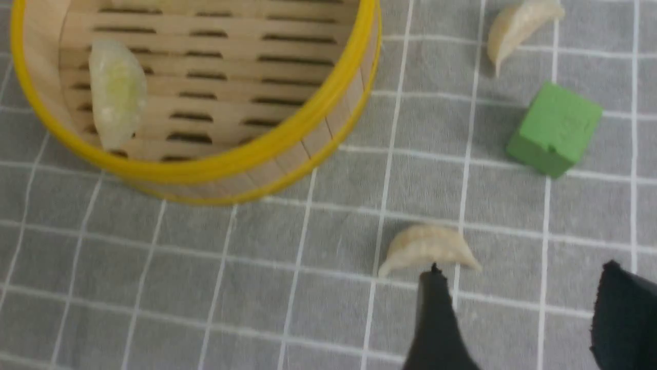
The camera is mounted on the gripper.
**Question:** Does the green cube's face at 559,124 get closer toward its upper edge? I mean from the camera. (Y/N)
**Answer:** N

